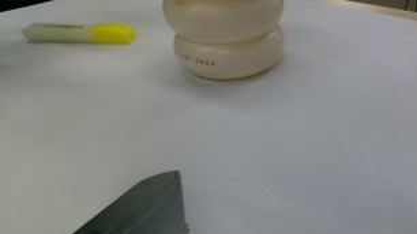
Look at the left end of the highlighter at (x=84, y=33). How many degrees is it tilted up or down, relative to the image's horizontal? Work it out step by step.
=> Ends: left (x=23, y=32); right (x=135, y=33)
Result: up by 1 degree
